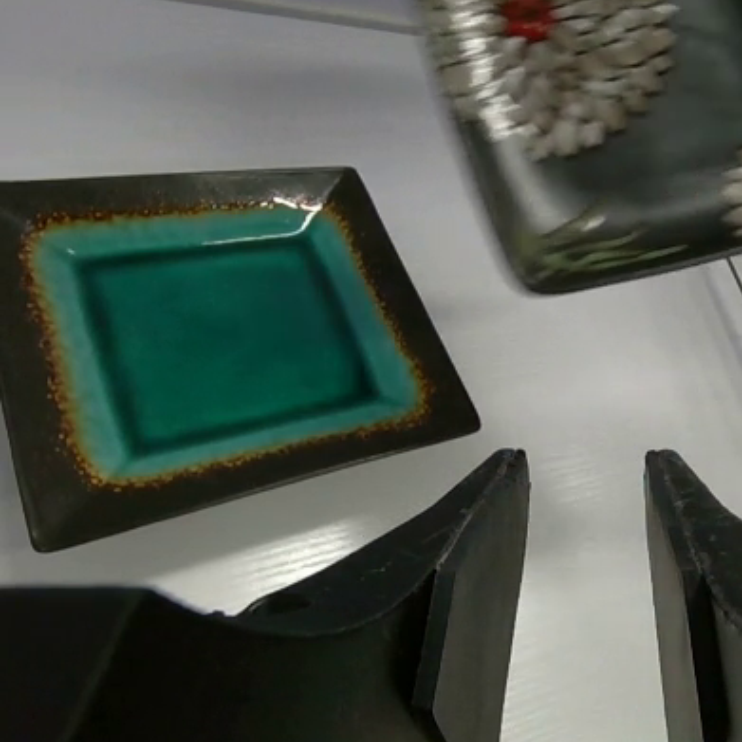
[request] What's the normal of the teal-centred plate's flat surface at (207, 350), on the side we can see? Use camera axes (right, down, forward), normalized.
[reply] x=0.12, y=-0.54, z=-0.83
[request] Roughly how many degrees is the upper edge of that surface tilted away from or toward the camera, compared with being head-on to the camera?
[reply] Away by 34°
